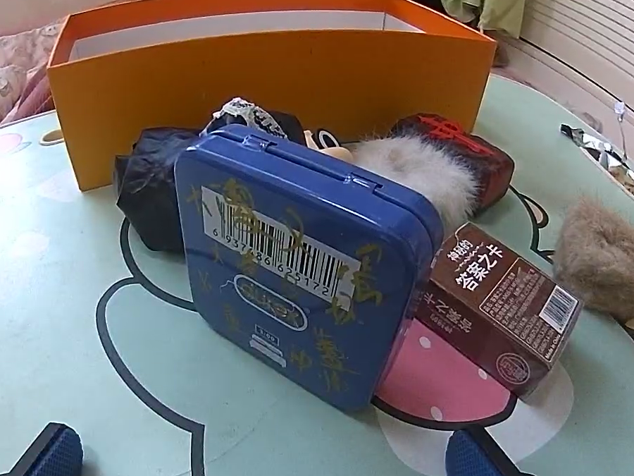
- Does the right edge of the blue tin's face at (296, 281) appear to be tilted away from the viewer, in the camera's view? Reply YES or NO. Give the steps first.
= Normal (right, down, forward): [-0.51, 0.50, -0.71]
Result: NO
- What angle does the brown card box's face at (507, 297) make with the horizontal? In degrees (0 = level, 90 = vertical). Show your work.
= Normal (right, down, forward): [0.05, -0.70, -0.71]
Up: [0.10, -0.75, -0.65]
Result: 5°.
